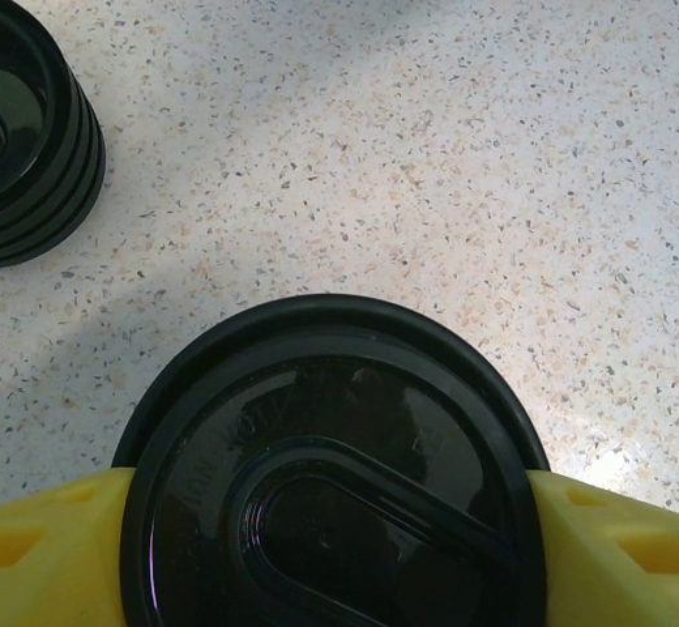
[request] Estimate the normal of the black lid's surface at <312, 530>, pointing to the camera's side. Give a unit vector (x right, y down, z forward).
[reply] (0.07, -0.23, -0.97)
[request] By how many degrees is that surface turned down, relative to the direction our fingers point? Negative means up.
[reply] -41
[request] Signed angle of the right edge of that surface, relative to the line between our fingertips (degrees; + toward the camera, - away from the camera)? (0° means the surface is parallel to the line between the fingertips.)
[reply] -3
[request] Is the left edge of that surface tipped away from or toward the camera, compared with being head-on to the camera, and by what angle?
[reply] Toward by 1 degree
